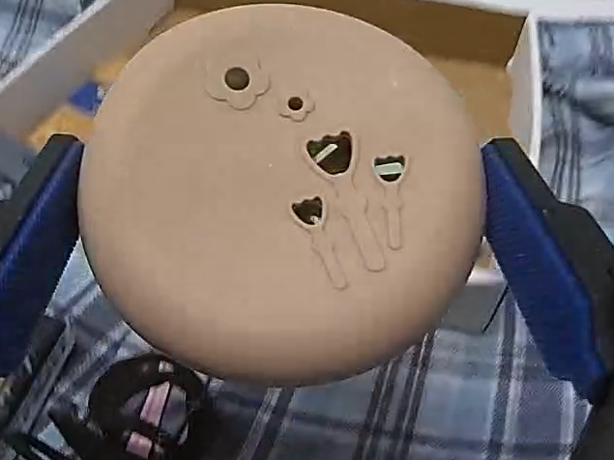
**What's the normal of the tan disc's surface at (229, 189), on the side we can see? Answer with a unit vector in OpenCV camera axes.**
(0.05, -0.34, -0.94)

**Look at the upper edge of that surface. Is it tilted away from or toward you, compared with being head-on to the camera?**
Away from me.

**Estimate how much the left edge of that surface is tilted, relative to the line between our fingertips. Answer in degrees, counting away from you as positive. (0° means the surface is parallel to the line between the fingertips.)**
0

